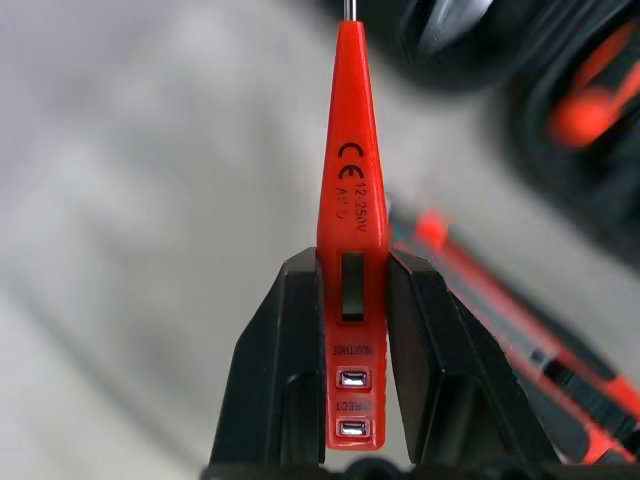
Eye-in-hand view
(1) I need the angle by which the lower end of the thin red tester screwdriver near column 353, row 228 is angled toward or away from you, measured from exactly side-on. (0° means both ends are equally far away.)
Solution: 6° away from me
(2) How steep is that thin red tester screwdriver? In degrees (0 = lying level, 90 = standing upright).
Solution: 10°
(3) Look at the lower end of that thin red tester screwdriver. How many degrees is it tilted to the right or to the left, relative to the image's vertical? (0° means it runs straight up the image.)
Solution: 1° to the right
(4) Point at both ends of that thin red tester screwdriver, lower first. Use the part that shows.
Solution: column 356, row 449 and column 351, row 0
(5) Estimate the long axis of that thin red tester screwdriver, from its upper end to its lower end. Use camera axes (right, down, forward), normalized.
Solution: [0.02, 0.99, 0.10]
